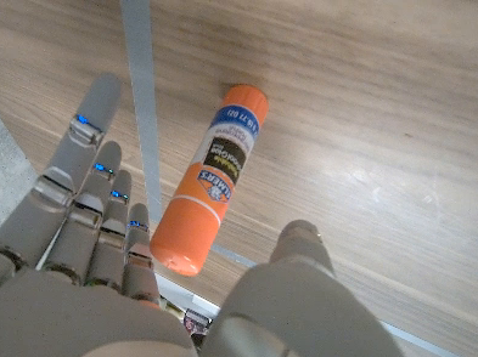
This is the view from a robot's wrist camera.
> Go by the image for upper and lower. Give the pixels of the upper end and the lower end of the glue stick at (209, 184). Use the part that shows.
(256, 87) and (169, 269)
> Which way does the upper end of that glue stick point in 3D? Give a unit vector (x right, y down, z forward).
x=0.32, y=-0.74, z=0.59
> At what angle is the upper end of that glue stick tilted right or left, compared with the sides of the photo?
26 degrees right
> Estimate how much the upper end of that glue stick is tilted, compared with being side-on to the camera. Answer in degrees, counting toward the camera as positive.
-37
